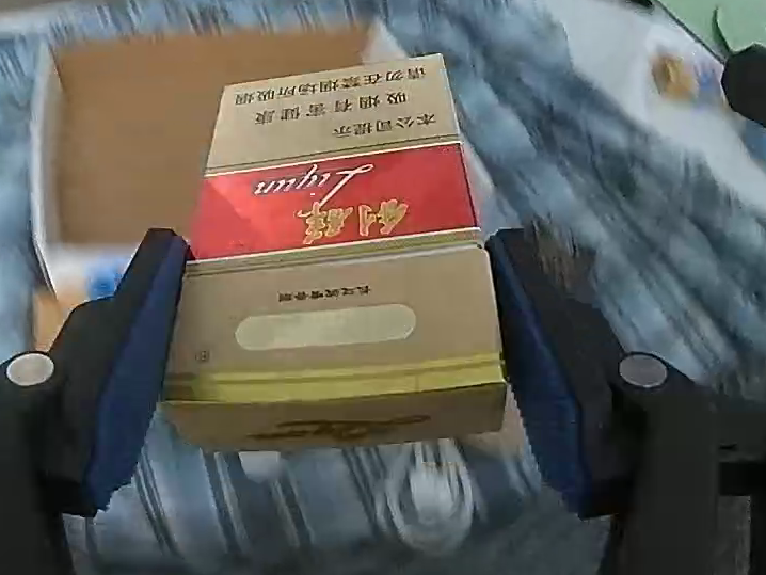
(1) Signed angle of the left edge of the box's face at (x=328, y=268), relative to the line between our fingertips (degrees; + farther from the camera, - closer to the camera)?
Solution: 11
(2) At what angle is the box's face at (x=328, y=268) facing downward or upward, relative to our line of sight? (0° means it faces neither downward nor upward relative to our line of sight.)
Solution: Upward by 34°.
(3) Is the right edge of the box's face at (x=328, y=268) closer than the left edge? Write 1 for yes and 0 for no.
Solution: 1
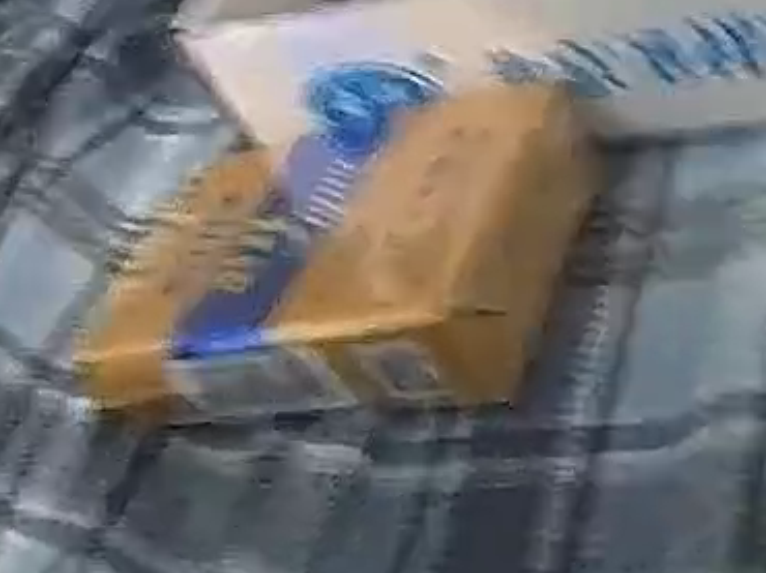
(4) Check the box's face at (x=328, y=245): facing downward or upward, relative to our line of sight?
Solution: Upward.
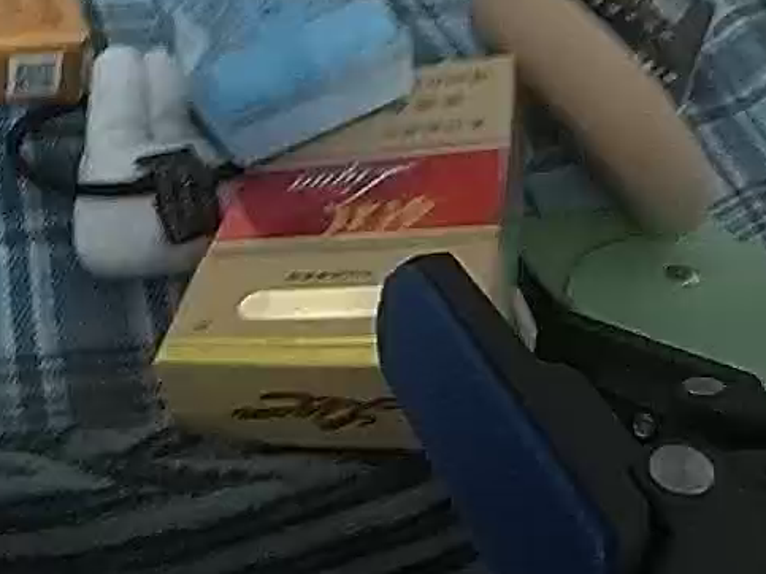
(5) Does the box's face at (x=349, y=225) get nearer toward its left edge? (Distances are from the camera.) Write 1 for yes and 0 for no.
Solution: 0
